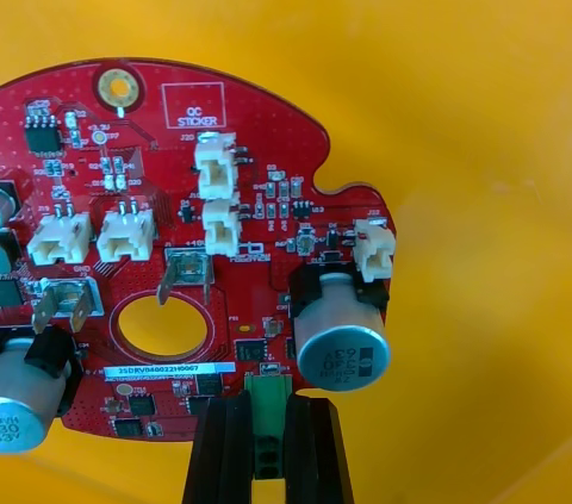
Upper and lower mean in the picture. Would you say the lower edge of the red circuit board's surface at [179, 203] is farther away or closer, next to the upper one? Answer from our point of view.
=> farther away
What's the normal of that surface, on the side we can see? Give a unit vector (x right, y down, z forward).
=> [0.07, 0.52, -0.85]
